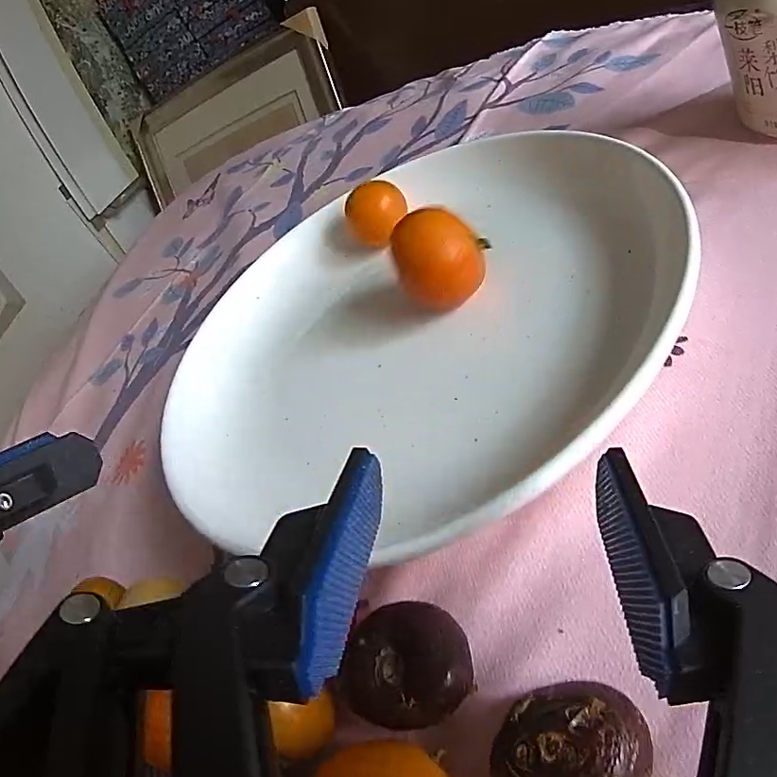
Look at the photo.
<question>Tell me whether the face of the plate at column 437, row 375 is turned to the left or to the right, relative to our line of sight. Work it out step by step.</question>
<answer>Normal (right, down, forward): (-0.49, -0.62, -0.62)
Result: to the left</answer>
